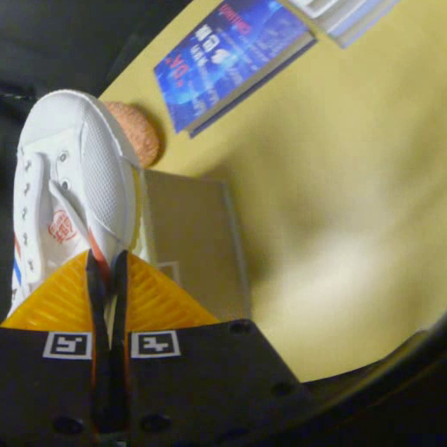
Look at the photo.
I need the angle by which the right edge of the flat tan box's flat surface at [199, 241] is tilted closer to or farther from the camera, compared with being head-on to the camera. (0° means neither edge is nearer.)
52° farther from the camera.
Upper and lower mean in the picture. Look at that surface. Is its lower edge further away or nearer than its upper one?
Nearer.
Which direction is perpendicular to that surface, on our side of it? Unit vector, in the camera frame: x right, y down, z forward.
[0.82, -0.22, -0.52]
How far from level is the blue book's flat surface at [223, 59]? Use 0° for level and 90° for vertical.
0°.
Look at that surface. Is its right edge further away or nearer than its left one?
Nearer.
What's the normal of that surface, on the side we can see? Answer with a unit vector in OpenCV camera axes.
[-0.55, 0.00, -0.83]
